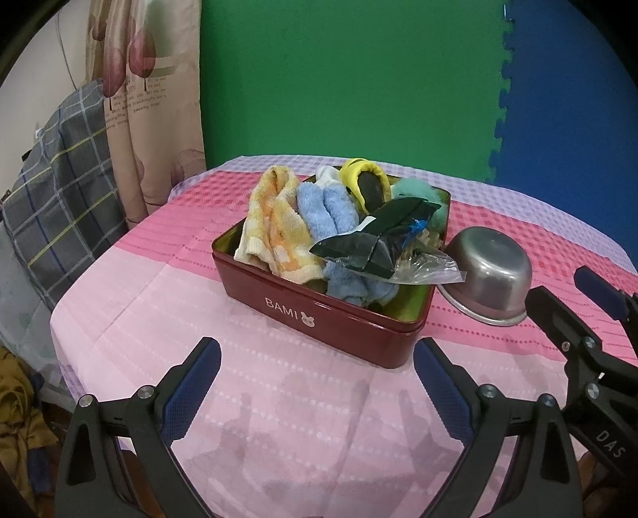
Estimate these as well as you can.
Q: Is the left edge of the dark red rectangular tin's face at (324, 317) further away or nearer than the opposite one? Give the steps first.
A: Normal (right, down, forward): [-0.48, 0.53, -0.69]
Result: further away
